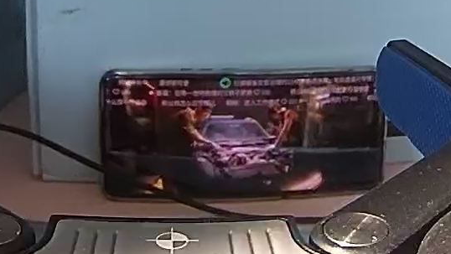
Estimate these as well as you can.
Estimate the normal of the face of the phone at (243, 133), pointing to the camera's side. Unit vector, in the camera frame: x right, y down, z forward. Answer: [0.09, 0.14, -0.99]
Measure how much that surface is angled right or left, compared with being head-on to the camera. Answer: 7° right
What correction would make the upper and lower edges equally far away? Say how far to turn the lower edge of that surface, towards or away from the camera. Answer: Turn it 9° towards the camera
